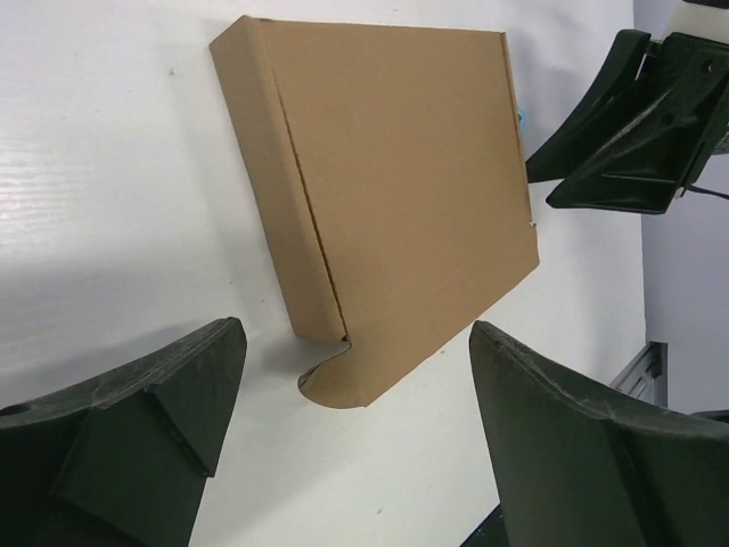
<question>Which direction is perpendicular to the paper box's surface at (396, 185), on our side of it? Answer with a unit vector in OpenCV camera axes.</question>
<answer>x=0.70, y=-0.02, z=-0.72</answer>
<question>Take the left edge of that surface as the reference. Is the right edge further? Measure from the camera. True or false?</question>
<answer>True</answer>
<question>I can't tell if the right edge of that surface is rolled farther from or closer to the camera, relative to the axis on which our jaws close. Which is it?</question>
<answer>Farther from the camera</answer>
